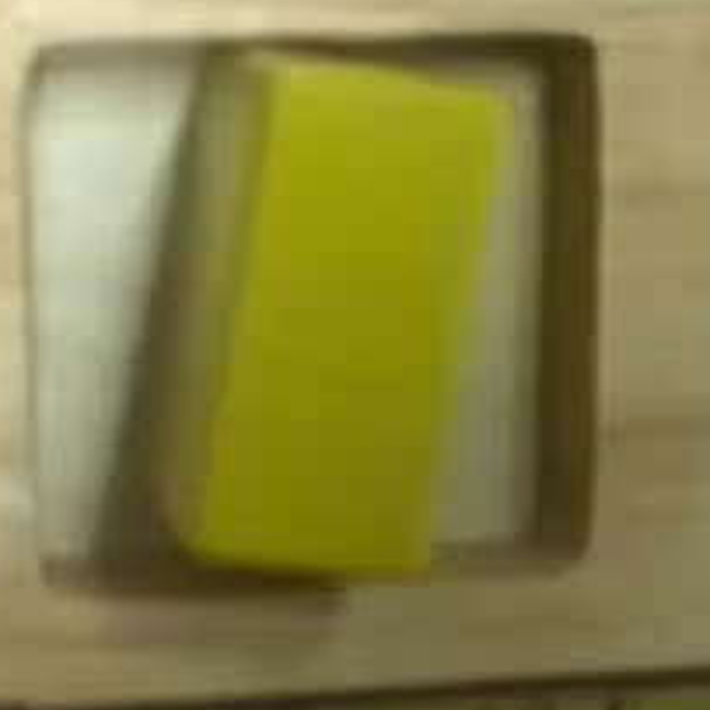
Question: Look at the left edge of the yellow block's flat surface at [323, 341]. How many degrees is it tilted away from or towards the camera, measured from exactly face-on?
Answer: 11 degrees towards

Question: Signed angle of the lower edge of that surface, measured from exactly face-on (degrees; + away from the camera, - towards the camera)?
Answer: 13

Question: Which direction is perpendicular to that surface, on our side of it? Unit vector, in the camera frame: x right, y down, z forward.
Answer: [0.20, 0.22, -0.95]

